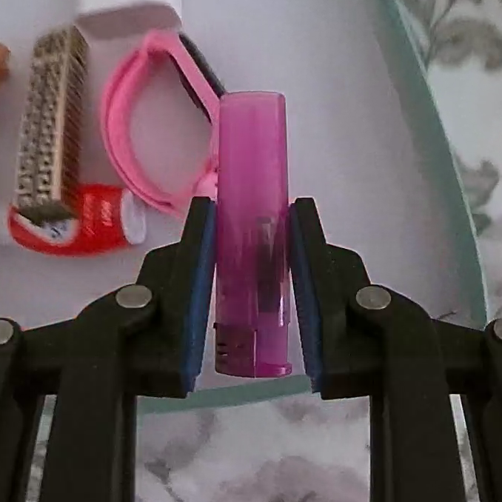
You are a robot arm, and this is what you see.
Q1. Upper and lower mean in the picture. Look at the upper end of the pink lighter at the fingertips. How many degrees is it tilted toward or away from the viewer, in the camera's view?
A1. Away by 2°

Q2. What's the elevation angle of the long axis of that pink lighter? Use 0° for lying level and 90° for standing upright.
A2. 3°

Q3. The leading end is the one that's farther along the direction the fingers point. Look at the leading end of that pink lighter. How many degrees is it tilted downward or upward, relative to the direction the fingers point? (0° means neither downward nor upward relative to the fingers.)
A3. Up by 55°

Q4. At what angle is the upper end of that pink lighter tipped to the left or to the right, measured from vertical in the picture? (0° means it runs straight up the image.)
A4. Right by 1°

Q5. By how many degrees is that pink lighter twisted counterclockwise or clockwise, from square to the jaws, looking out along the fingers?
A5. CW by 1°

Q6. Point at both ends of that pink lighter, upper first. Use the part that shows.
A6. (x=253, y=92) and (x=249, y=378)

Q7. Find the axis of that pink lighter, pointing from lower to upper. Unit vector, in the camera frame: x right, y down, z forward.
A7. x=0.01, y=-1.00, z=0.00

